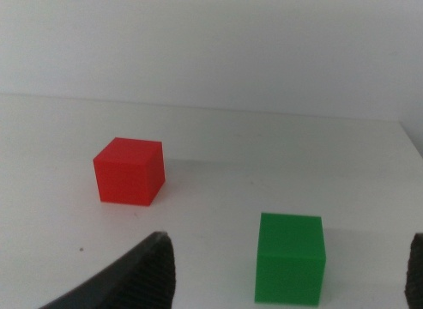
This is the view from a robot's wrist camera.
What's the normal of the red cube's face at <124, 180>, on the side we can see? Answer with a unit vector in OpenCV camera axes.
(-0.20, 0.49, -0.85)
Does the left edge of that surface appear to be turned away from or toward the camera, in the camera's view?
away
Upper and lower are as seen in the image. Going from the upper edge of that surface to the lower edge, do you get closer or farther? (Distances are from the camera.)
farther
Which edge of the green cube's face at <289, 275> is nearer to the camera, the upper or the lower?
upper
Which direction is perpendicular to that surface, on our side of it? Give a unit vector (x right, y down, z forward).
(-0.17, 0.50, -0.85)
